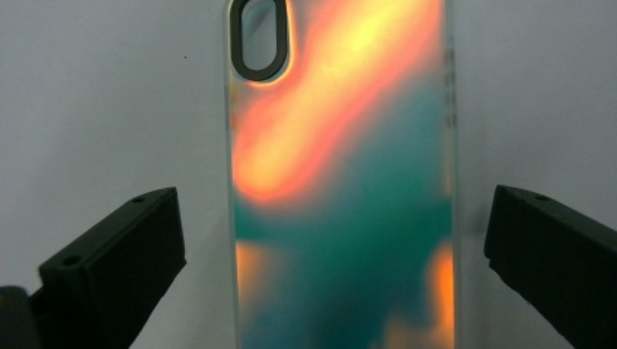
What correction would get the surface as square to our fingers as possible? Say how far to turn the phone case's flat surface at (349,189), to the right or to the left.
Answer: turn it 9° right
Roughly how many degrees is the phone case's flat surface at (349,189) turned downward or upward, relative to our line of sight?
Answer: 4° down
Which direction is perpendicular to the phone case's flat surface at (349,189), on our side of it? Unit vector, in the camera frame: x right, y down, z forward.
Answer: [-0.14, 0.02, -0.99]
